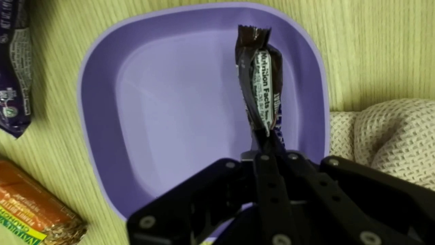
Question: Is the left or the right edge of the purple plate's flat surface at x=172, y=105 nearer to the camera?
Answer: right

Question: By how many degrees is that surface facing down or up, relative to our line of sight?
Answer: down by 13°

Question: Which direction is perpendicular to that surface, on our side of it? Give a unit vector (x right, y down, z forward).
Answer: [-0.07, 0.28, -0.96]

